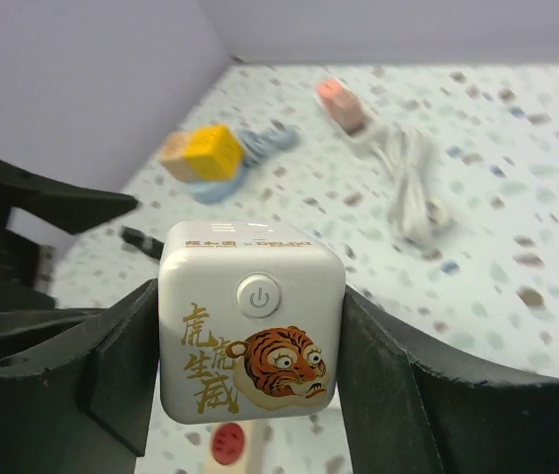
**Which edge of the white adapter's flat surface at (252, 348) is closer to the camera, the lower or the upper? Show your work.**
Normal (right, down, forward): [0.21, 0.19, -0.96]
Result: upper

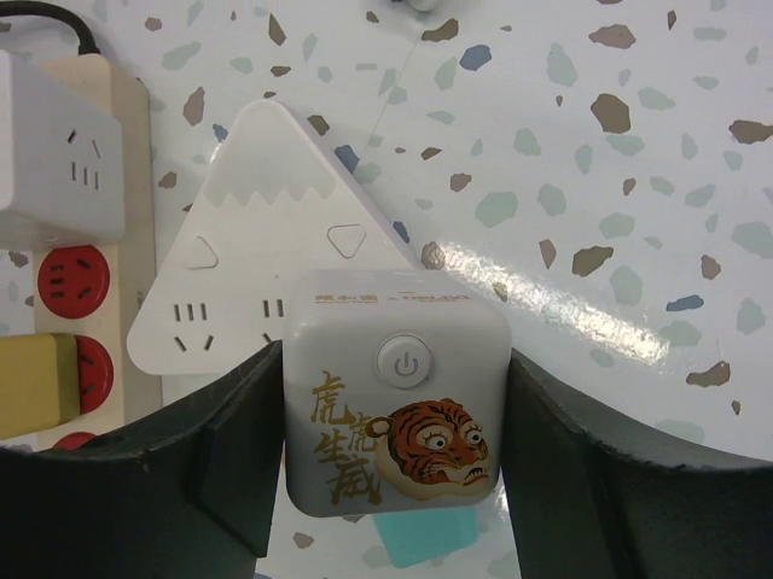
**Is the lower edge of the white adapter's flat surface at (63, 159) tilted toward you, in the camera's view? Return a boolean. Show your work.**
Normal (right, down, forward): [0.99, -0.08, -0.11]
Result: true

